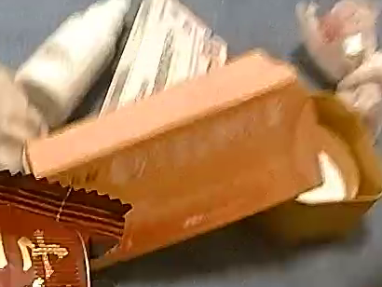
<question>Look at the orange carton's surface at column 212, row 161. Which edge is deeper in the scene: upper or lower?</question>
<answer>lower</answer>
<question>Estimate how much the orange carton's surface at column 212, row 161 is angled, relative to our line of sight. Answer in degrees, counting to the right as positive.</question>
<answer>24</answer>
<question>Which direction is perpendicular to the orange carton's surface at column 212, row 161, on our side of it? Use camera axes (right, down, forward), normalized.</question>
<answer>(0.35, 0.32, -0.88)</answer>
